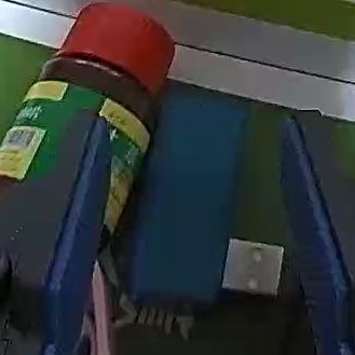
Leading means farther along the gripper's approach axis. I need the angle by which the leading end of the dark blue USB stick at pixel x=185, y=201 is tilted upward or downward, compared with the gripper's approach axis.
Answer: 37 deg up
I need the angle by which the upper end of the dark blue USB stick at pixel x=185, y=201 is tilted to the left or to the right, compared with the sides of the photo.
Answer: 10 deg right
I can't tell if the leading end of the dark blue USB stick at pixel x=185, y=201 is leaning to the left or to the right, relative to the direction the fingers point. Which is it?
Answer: right
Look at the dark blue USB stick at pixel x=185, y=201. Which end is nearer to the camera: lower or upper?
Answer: lower
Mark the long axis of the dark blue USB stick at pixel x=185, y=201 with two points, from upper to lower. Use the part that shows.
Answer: x=204, y=88 and x=165, y=312
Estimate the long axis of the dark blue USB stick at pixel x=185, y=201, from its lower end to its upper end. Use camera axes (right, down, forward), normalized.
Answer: (0.17, -0.93, 0.34)
